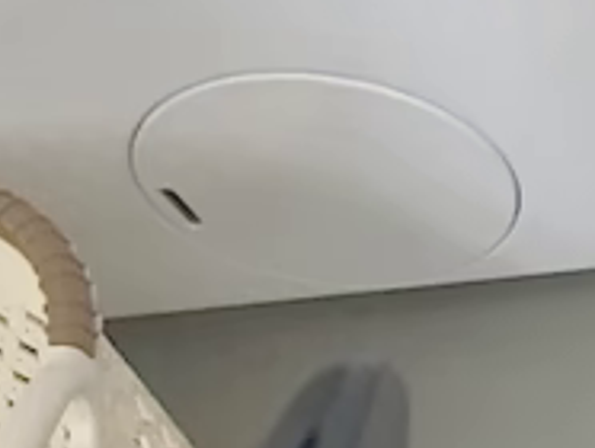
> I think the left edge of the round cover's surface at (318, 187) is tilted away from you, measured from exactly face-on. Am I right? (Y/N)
Y
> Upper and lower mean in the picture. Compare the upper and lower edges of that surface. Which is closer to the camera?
Upper
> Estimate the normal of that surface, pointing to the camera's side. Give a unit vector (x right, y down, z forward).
x=-0.14, y=0.85, z=-0.51
